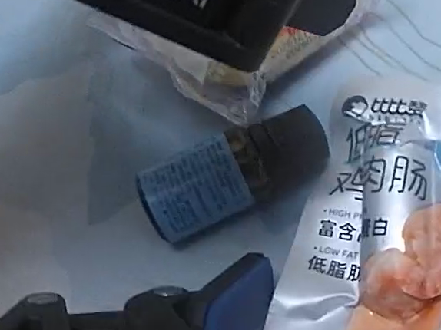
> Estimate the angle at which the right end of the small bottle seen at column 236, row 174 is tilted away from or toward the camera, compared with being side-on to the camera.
5° away
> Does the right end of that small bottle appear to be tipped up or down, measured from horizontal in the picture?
Up
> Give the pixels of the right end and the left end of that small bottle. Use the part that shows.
column 325, row 132 and column 147, row 216
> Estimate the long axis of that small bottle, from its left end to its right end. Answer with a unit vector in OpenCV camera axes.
[0.91, -0.42, 0.06]
